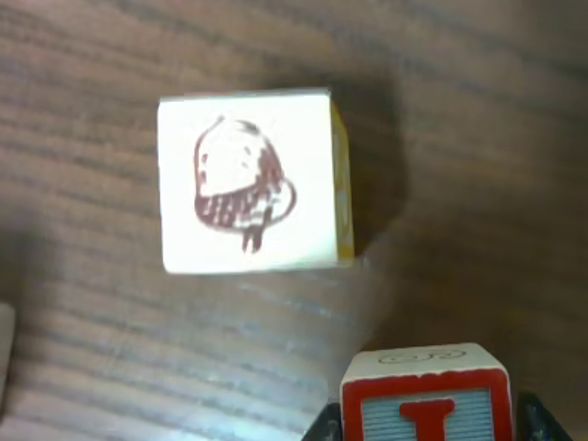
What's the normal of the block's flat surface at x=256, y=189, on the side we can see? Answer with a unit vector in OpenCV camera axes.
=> (-0.21, -0.09, -0.97)
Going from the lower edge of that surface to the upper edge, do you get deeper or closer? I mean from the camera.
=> Deeper.
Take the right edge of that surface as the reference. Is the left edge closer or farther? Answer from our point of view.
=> Farther.
